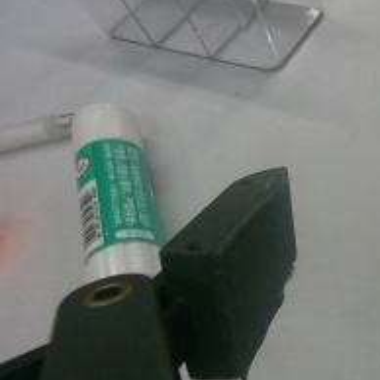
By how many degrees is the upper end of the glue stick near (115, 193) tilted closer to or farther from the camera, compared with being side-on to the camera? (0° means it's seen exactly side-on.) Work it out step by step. Ends: upper (101, 104); lower (128, 280)
Axis, lower to upper (right, down, forward): [-0.17, -0.71, 0.69]
Result: 46° farther
